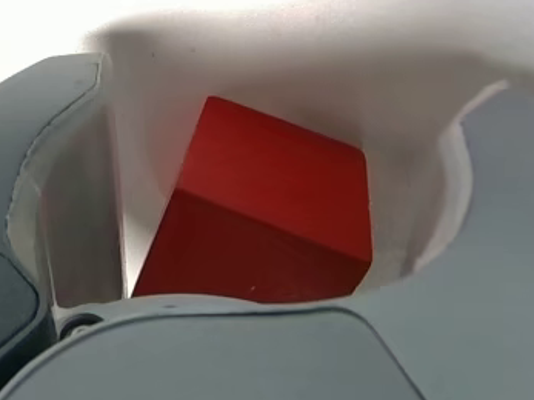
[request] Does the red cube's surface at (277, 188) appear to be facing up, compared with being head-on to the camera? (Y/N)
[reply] Y
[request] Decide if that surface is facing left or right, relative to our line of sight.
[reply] right
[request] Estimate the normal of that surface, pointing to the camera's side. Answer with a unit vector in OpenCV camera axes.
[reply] x=0.38, y=-0.68, z=-0.63
